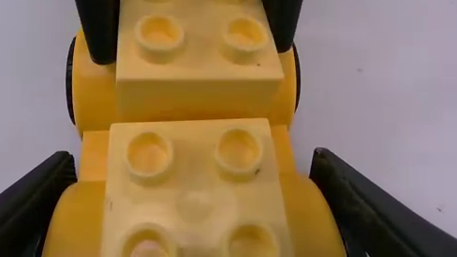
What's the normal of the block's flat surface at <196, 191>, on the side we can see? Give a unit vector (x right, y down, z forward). x=0.12, y=-0.39, z=-0.91
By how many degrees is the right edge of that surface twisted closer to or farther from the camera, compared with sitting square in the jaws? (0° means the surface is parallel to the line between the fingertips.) Farther by 2°.
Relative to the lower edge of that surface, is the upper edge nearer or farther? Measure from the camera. Farther.
